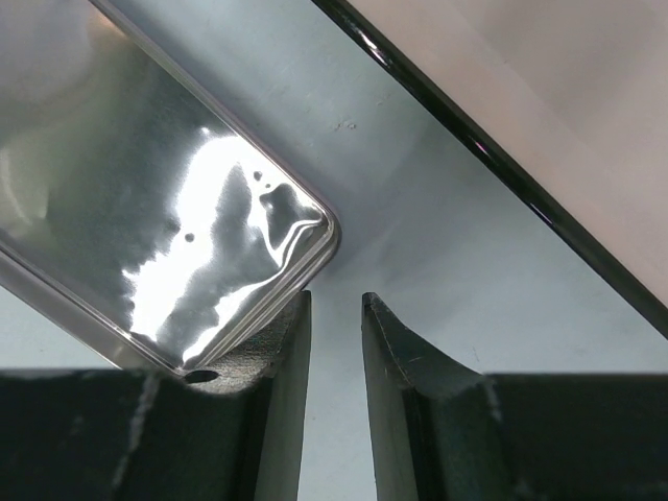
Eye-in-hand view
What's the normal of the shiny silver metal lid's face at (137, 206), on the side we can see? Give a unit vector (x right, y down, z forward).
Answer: (-0.14, 0.39, -0.91)
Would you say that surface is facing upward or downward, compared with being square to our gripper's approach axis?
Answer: Upward.
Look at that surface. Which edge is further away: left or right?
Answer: The left edge.
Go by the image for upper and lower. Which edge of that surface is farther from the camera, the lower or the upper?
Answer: The lower edge.
